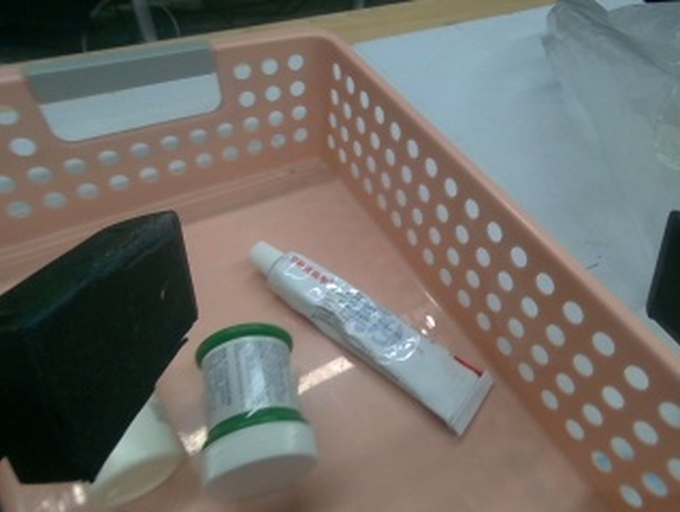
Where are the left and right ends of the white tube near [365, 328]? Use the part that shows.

[253, 247] and [478, 410]

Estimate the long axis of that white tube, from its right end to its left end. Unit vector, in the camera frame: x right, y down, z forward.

[-0.78, -0.55, 0.30]

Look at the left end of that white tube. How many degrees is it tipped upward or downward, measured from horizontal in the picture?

up by 36°

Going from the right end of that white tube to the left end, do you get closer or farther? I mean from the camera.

farther

